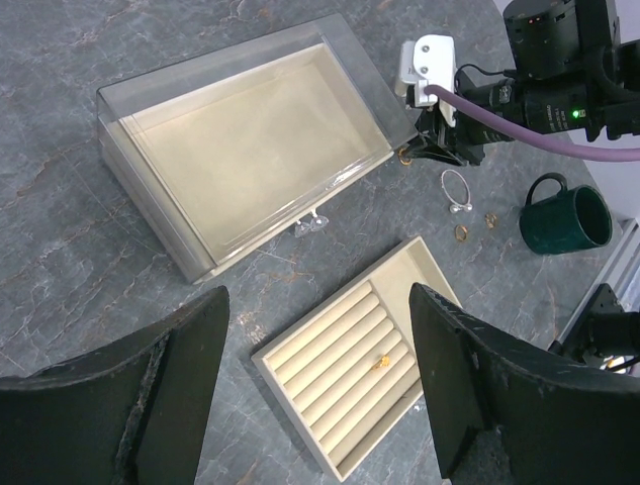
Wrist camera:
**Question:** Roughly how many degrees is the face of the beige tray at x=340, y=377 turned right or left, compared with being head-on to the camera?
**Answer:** 30 deg right.

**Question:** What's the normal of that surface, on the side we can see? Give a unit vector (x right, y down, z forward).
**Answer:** x=0.46, y=-0.23, z=-0.86

